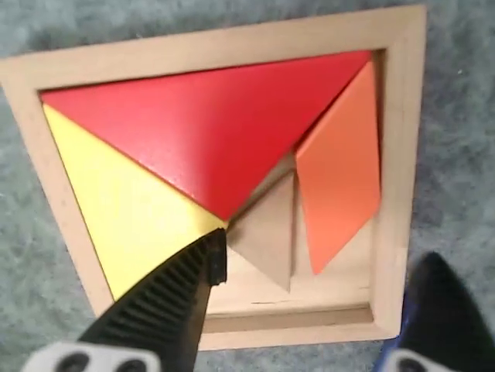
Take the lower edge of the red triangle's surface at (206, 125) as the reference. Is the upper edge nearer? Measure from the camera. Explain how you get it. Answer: Normal (right, down, forward): (-0.06, 0.40, -0.91)
Result: yep
